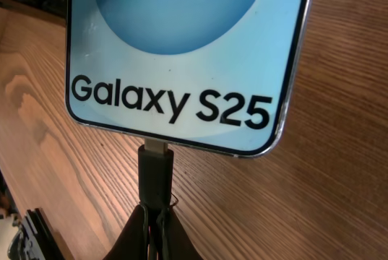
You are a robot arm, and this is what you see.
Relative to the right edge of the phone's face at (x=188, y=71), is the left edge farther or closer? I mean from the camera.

Farther.

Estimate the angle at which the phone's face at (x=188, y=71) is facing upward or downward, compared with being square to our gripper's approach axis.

Upward by 13 degrees.

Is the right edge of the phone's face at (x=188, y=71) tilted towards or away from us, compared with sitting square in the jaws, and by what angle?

Towards us by 22 degrees.

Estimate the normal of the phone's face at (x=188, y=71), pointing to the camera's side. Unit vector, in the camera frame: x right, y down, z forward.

x=-0.22, y=0.18, z=-0.96

